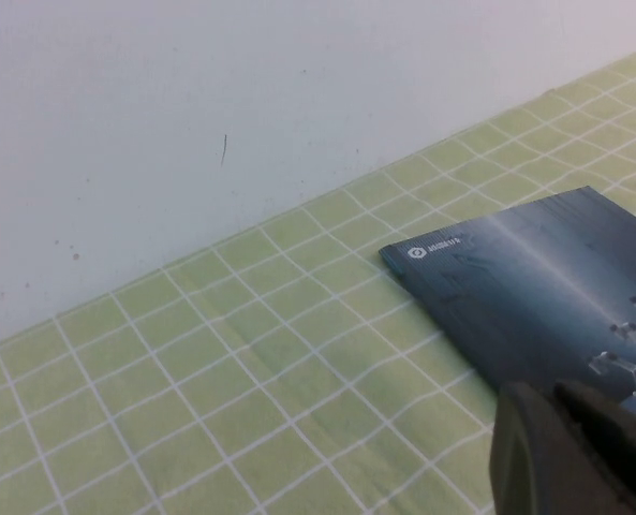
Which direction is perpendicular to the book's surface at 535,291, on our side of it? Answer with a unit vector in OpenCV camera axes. (-0.09, -0.80, -0.59)
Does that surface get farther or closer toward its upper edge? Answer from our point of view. farther
